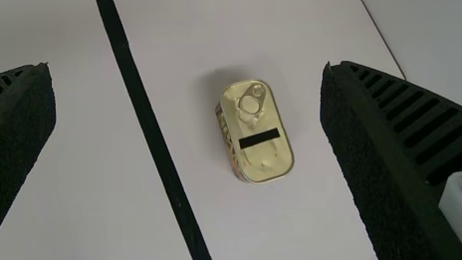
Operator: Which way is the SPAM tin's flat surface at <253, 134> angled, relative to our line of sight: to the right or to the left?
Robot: To the right
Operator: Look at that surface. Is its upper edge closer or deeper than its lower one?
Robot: Deeper
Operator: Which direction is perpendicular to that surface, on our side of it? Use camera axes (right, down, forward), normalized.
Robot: (0.17, -0.15, -0.97)
